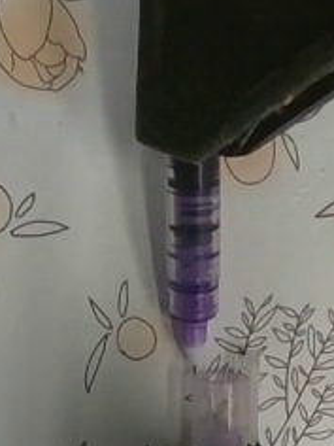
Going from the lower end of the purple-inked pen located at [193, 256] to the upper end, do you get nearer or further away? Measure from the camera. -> nearer
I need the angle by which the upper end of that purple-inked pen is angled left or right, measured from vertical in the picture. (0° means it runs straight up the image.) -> right by 1°
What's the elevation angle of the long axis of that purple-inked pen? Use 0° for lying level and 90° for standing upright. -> 20°
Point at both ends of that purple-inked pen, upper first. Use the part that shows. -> [194, 159] and [192, 350]
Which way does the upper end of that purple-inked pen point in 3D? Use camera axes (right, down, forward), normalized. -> x=0.00, y=-0.94, z=-0.34
